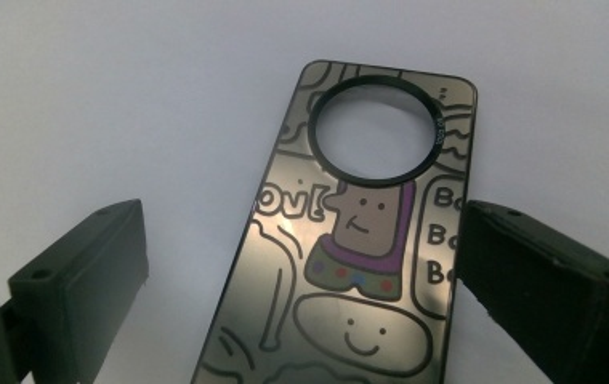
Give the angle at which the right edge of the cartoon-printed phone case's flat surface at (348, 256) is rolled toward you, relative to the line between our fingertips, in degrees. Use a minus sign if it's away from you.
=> 9
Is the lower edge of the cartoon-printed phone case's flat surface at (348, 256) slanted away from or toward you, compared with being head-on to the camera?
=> toward
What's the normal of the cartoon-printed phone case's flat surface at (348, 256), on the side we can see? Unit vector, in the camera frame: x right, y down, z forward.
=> x=-0.06, y=-0.40, z=-0.91
